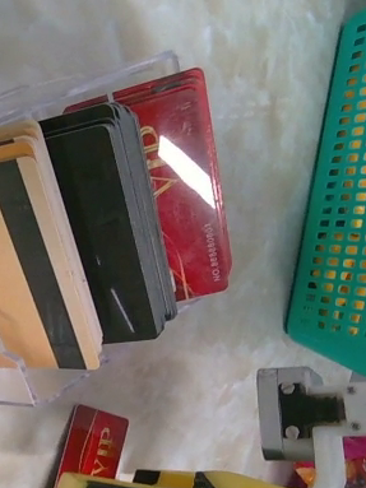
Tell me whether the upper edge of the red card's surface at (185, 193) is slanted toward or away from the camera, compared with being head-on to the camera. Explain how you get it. Normal (right, down, forward): [0.21, 0.36, -0.91]
Result: Toward
